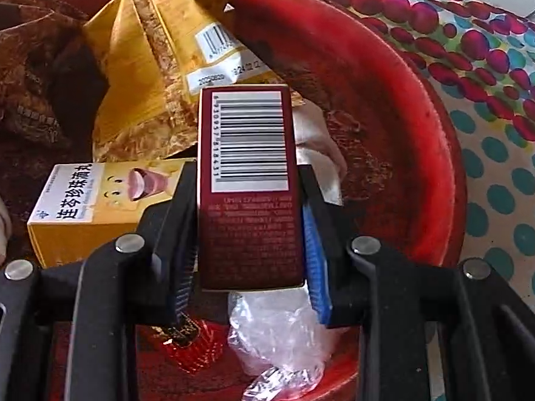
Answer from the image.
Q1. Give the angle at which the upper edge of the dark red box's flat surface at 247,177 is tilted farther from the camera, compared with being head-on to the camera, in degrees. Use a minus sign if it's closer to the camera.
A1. 19

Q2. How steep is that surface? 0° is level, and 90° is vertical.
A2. 15°

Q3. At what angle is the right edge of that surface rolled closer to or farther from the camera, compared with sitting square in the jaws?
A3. closer to the camera by 2°

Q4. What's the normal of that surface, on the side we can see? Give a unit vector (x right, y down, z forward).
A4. x=0.03, y=-0.27, z=-0.96

